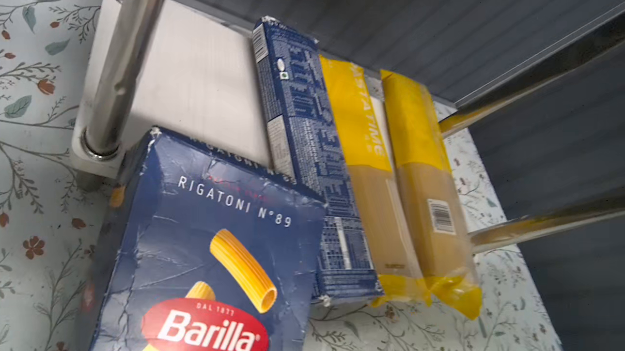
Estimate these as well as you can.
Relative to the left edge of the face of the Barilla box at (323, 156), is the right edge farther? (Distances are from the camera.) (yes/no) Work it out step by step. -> Normal (right, down, forward): x=0.64, y=-0.42, z=-0.64
Result: yes
